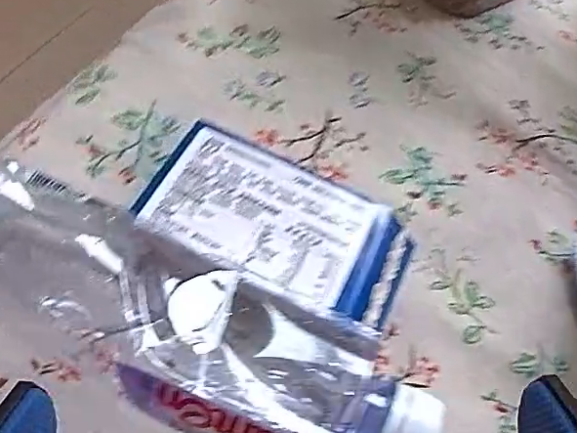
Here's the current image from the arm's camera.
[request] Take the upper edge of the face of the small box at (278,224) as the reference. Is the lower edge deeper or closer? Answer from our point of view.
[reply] closer
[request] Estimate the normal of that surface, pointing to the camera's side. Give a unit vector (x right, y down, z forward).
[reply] [0.14, -0.52, -0.84]
